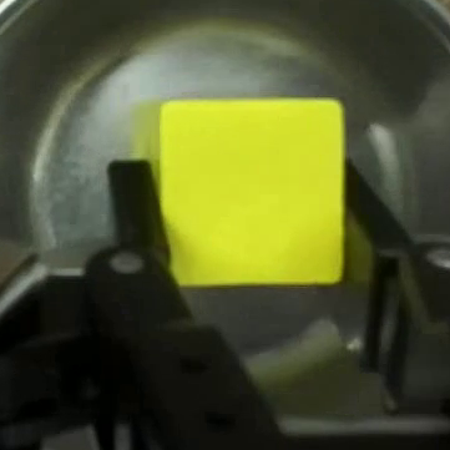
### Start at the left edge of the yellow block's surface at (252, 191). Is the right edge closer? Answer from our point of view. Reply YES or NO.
NO

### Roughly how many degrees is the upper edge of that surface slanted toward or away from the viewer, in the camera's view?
4 degrees toward.

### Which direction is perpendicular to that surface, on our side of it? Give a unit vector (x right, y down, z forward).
(0.13, 0.10, -0.99)

